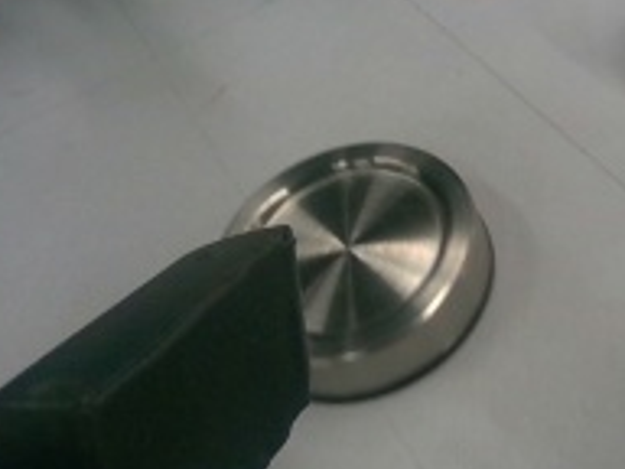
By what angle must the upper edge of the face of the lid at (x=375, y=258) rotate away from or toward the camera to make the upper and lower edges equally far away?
Turn it toward the camera by 33 deg
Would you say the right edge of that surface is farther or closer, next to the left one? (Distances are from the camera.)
Closer
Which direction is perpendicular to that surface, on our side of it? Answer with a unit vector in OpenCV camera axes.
(-0.40, -0.53, -0.74)
